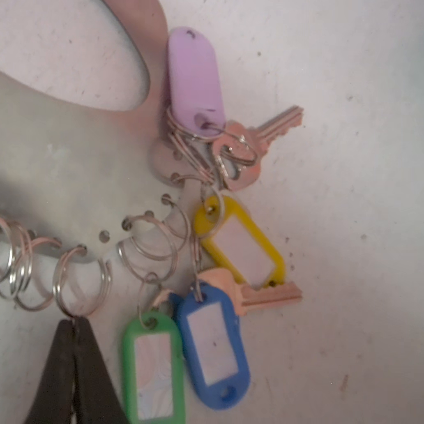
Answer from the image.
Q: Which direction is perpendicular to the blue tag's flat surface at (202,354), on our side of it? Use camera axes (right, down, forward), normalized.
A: x=0.56, y=0.00, z=-0.83
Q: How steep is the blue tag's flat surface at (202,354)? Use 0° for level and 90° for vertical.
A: 4°.
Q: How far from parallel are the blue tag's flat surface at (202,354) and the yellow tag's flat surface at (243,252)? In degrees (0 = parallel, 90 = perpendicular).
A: 6°.
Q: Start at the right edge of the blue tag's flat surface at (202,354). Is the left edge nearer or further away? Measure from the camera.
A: Nearer.
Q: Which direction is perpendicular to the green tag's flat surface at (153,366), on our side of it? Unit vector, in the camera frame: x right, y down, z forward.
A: x=0.61, y=0.08, z=-0.79
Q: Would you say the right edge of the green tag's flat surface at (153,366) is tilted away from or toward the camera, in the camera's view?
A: Away.
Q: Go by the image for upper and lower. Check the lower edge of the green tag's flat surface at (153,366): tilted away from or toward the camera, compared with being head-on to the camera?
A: Away.
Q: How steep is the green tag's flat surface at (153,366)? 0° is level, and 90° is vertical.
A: 4°.
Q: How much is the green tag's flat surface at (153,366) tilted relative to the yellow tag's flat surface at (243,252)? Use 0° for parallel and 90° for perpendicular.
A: 3°.
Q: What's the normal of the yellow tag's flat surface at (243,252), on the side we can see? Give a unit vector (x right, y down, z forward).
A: x=0.64, y=0.05, z=-0.77
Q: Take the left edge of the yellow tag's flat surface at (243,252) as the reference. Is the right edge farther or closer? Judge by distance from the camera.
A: Farther.
